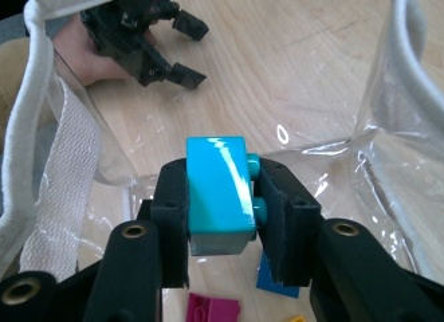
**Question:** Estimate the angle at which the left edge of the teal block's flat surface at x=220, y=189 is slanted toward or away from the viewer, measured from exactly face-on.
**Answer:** toward the viewer by 5 deg

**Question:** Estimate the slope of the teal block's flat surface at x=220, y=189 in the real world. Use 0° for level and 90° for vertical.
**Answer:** 13 deg

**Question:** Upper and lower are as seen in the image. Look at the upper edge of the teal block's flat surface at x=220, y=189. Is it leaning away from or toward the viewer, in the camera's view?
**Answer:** away from the viewer

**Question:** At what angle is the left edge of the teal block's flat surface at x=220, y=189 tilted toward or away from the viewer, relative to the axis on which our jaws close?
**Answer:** 0 deg

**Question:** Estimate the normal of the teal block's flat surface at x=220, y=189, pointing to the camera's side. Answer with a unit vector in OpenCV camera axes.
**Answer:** x=0.08, y=-0.53, z=-0.85

